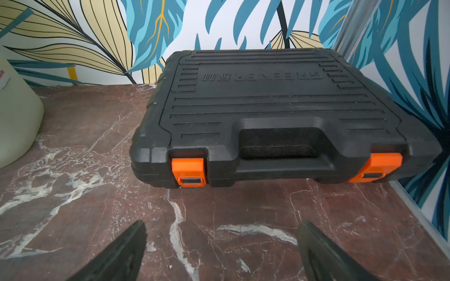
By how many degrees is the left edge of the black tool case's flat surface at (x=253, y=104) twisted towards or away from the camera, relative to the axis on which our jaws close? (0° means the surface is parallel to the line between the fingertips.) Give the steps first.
Normal (right, down, forward): (0.01, -0.65, -0.76)
Line between the fingertips: (1.00, 0.01, 0.02)
Result: 0°

